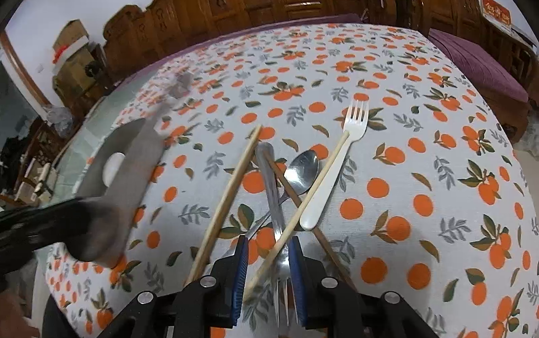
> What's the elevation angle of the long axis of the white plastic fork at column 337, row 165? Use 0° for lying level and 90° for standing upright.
3°
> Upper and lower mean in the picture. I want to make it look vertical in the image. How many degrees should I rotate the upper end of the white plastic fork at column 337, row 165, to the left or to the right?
turn it to the left by 26°
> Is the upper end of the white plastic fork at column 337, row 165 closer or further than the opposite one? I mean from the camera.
further
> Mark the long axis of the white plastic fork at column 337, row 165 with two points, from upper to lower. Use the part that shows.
column 366, row 101 and column 303, row 229
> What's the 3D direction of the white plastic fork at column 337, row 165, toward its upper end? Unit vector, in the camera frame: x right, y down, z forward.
[0.52, -0.72, 0.45]
